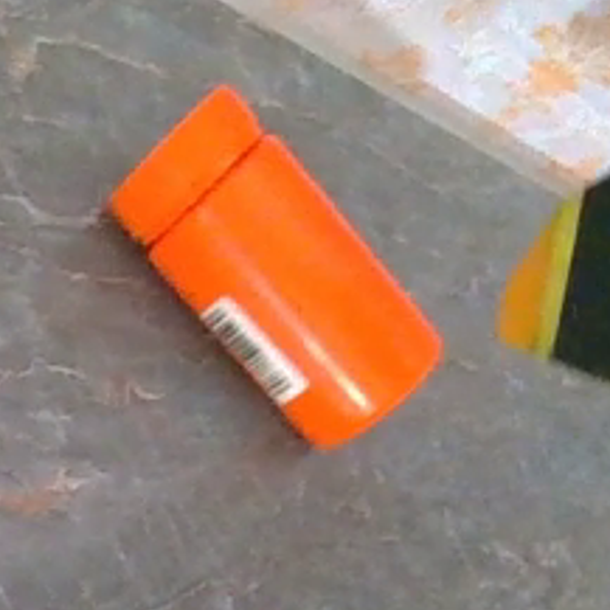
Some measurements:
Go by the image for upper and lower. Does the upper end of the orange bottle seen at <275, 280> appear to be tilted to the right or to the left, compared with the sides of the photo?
Left.
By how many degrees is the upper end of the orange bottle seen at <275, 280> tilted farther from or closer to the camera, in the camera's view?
Closer by 6 degrees.
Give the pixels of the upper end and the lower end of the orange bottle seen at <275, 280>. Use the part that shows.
<162, 143> and <384, 414>
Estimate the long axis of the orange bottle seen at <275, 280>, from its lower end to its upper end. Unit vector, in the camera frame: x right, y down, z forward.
x=-0.64, y=-0.76, z=-0.14
